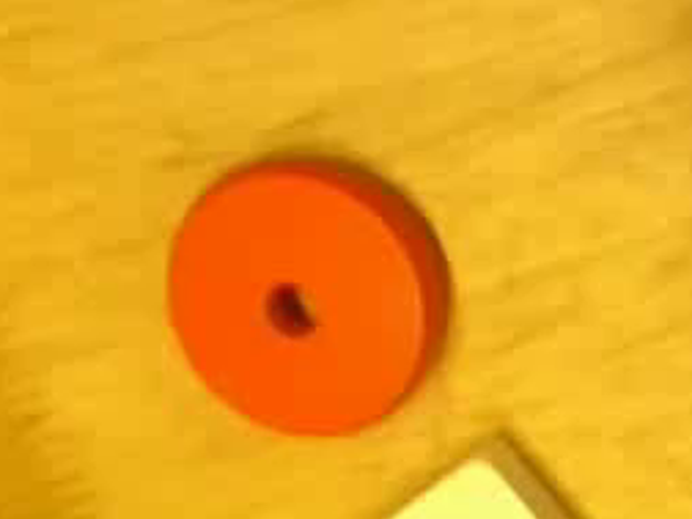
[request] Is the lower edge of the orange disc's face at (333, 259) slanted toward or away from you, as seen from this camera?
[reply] Away.
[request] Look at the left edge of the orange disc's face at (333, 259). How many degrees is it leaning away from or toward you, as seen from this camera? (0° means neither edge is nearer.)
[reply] 16 deg away.
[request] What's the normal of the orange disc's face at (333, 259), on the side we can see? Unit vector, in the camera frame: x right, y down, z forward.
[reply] [-0.26, 0.24, -0.94]
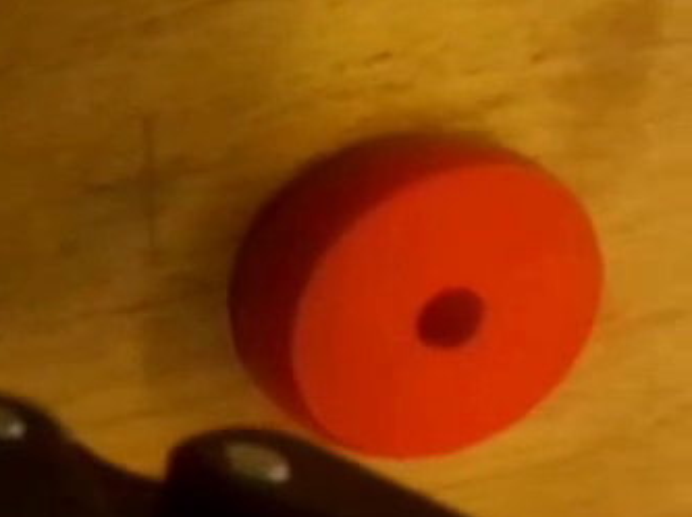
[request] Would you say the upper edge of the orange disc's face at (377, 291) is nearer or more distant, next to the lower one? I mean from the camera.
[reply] Nearer.
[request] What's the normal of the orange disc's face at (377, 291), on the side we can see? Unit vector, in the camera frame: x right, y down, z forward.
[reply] [0.55, 0.35, -0.76]
